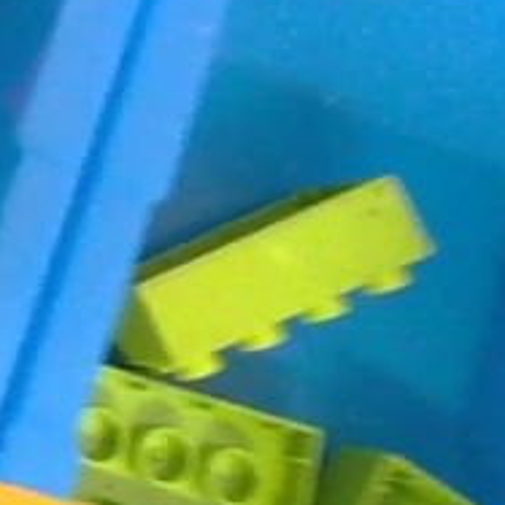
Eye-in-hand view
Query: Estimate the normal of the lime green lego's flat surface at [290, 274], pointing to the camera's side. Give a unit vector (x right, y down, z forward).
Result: (0.48, -0.12, -0.87)
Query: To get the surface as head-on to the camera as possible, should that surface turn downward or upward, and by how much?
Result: Turn it downward by 7 degrees.
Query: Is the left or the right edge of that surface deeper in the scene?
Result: The right edge.
